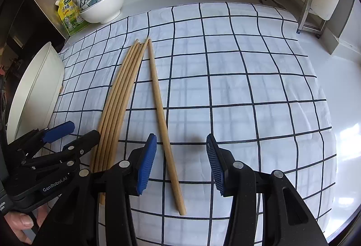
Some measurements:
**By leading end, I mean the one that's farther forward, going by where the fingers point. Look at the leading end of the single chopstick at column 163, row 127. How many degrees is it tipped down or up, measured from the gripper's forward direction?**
49° up

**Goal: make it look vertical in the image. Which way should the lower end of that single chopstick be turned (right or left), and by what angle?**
turn it 11° left

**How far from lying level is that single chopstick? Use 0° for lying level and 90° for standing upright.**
1°

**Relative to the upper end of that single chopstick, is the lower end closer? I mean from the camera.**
yes

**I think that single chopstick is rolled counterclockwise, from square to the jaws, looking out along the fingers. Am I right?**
yes

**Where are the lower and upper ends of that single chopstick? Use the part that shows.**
column 183, row 215 and column 149, row 37

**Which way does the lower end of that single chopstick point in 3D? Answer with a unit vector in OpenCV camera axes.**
(0.22, 0.92, -0.31)

